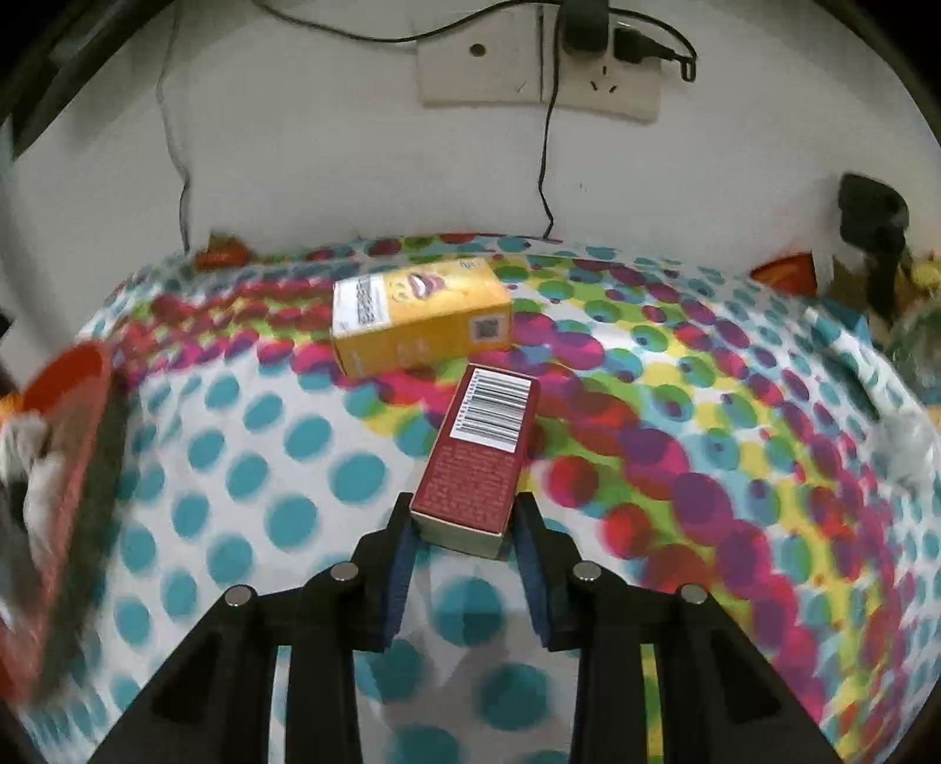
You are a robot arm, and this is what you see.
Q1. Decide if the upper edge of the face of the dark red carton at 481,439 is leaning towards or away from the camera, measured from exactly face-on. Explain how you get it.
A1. Normal (right, down, forward): [0.03, -0.68, -0.74]
Result: Away

